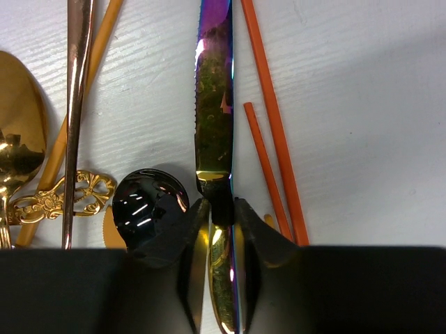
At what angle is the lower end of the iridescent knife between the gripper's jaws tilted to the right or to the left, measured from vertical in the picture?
Right by 3 degrees
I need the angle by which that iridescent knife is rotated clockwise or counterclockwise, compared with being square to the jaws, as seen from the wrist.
CCW by 3 degrees
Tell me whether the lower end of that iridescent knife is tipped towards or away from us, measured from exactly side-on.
Away
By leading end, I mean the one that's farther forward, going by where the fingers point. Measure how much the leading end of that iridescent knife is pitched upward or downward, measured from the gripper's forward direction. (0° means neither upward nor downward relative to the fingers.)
Up by 51 degrees
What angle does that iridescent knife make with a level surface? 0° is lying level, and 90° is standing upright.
6 degrees
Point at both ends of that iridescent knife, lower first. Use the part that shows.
(x=225, y=333) and (x=209, y=0)
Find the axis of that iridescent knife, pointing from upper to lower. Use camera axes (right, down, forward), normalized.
x=0.04, y=0.98, z=0.18
